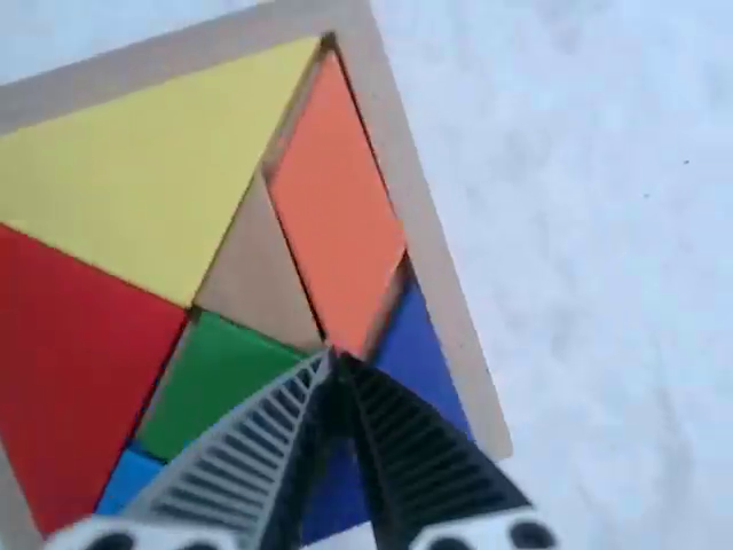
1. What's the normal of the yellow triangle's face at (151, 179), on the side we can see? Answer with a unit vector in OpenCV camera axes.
x=0.07, y=0.03, z=-1.00
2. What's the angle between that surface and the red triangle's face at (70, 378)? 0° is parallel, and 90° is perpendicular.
3°.
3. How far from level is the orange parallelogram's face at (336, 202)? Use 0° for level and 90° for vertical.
1°.
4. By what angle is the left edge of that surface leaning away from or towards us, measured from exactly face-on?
Towards by 2°.
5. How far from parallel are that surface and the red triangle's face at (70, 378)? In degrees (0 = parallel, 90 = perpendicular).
1°.
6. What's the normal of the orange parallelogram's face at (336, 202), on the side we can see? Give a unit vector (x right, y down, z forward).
x=0.10, y=0.06, z=-0.99
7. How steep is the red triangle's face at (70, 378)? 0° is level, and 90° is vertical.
1°.
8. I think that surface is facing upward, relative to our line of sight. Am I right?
No.
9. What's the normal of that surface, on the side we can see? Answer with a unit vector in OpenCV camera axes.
x=0.09, y=0.08, z=-0.99
